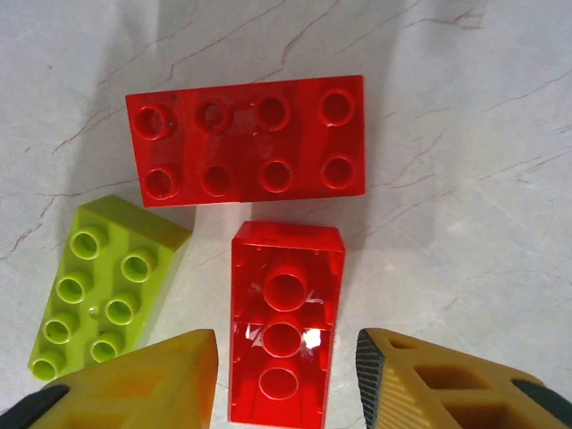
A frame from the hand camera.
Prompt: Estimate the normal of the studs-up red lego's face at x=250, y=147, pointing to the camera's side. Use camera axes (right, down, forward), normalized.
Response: [-0.06, 0.25, -0.97]

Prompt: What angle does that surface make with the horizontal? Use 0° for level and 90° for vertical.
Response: 1°

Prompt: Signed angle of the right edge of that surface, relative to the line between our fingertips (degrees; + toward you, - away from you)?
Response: 4

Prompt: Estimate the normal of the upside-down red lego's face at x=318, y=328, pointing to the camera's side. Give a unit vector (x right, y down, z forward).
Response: [-0.04, 0.27, -0.96]

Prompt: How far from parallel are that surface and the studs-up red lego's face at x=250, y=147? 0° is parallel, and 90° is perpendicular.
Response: 1°

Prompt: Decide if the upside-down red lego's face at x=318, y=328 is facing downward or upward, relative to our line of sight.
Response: down

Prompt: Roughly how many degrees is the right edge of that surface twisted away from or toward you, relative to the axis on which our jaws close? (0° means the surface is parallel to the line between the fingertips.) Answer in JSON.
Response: {"direction": "toward", "degrees": 3}

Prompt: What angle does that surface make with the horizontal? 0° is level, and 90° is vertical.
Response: 1°

